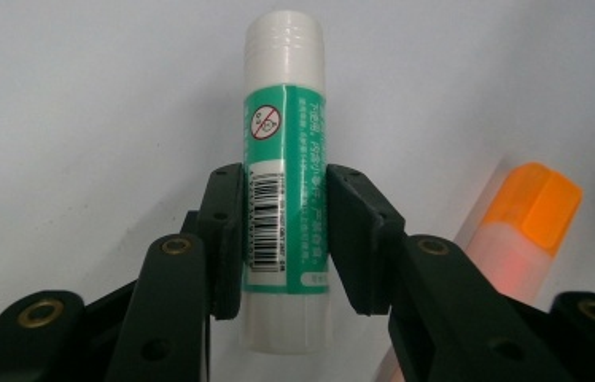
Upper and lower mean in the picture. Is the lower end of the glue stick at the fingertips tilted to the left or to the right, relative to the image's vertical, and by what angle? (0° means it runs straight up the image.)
1° to the right

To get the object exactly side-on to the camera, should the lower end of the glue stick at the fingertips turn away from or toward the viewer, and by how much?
turn it 8° away from the viewer

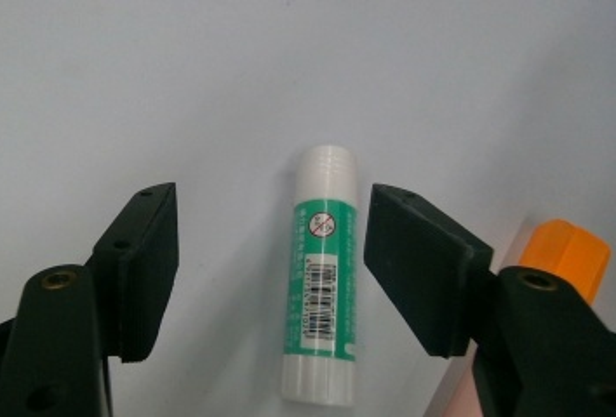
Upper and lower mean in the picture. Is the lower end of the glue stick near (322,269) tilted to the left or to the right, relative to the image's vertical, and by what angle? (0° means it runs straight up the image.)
2° to the left

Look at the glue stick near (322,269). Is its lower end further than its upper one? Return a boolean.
false

